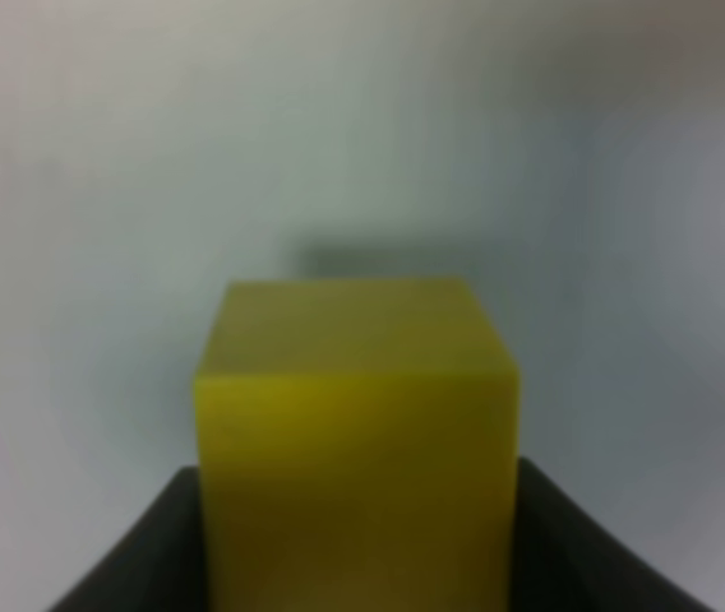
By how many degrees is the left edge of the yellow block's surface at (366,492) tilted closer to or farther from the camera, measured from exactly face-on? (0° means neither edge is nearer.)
closer by 4 degrees
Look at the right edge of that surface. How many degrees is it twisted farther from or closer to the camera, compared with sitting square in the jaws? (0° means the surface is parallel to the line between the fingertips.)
0 degrees
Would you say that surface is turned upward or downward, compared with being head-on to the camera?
down
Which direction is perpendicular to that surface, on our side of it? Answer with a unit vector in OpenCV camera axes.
[0.07, 0.26, -0.96]
